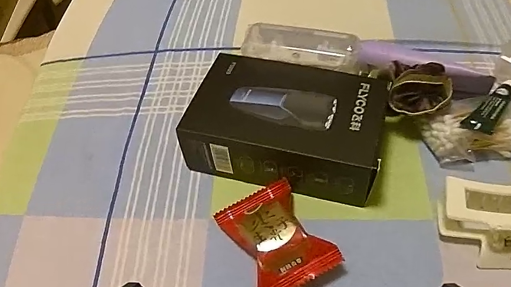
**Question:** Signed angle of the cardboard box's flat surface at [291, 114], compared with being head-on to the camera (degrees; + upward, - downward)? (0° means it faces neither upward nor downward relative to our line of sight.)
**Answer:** 42

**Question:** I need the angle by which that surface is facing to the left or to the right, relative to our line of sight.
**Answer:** left by 2°

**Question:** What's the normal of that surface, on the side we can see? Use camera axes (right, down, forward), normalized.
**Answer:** x=-0.10, y=-0.62, z=-0.78

